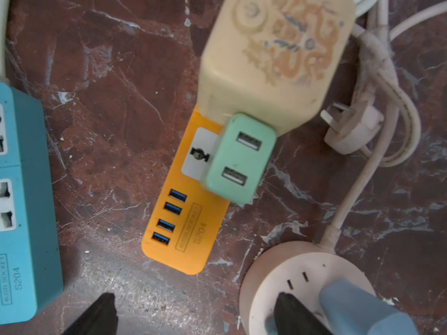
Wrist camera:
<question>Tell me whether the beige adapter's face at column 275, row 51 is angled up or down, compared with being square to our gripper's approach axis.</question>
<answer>Up.</answer>
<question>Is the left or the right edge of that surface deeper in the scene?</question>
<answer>Right.</answer>
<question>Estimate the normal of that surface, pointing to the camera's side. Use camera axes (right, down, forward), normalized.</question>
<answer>[0.15, -0.04, -0.99]</answer>
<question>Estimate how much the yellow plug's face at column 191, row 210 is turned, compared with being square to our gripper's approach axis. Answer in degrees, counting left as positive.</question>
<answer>-1</answer>
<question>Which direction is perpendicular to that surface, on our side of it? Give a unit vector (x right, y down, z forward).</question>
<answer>[0.15, -0.07, -0.99]</answer>
